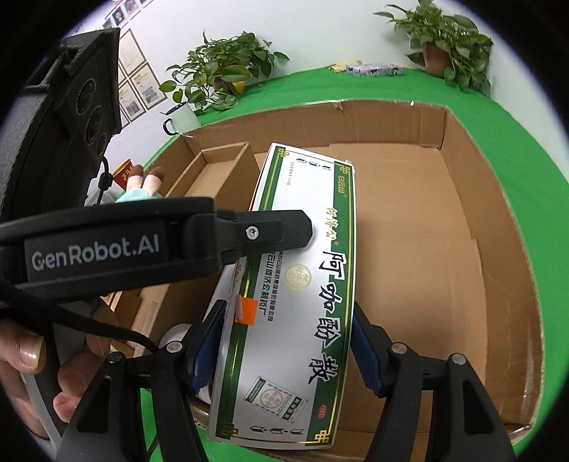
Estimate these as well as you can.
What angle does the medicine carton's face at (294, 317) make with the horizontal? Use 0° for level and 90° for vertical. 28 deg.
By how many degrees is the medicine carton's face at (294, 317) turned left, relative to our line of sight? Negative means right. -12
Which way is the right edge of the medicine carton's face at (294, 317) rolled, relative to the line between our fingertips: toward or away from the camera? Away.
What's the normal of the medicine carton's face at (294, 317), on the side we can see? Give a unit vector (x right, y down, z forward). [0.17, -0.48, -0.86]
